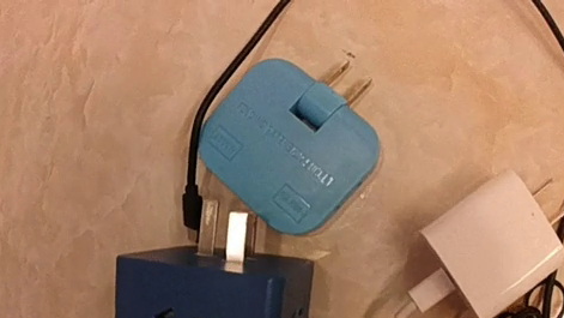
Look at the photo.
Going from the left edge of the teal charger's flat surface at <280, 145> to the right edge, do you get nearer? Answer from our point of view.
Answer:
yes
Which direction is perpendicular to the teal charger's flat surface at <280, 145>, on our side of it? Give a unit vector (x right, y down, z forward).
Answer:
x=-0.20, y=-0.17, z=-0.96
